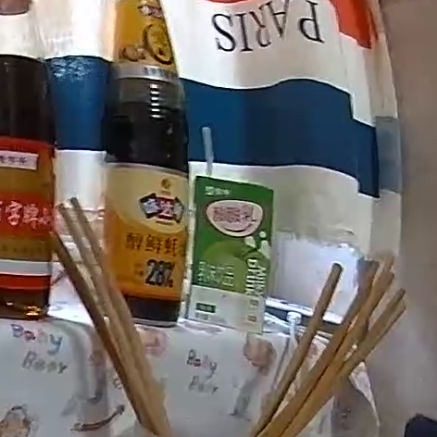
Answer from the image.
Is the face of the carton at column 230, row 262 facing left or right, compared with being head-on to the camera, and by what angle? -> Right by 7 degrees.
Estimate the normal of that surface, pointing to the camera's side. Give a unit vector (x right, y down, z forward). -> [0.10, -0.08, -0.99]
